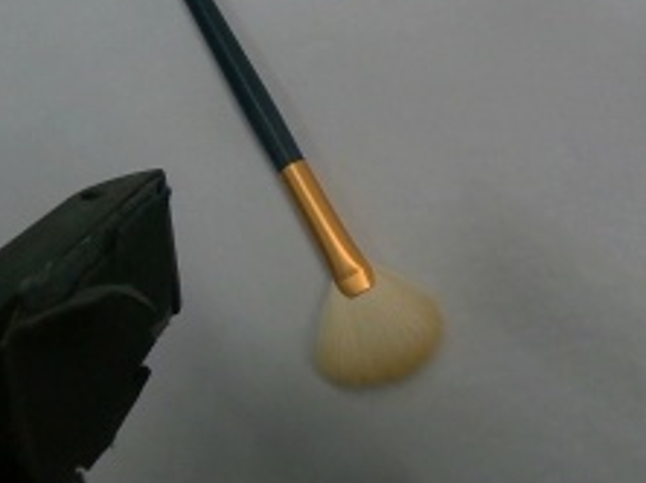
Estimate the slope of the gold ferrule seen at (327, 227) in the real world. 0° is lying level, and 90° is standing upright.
3 degrees

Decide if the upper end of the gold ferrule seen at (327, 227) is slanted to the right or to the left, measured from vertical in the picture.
left

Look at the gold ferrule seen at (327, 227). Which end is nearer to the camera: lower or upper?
lower

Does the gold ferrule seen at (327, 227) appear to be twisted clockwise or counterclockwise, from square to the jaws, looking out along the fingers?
CCW

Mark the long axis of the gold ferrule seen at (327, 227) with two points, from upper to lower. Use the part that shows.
(291, 163) and (362, 292)

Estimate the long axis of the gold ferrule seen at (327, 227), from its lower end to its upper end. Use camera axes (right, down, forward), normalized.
[-0.47, -0.87, 0.15]

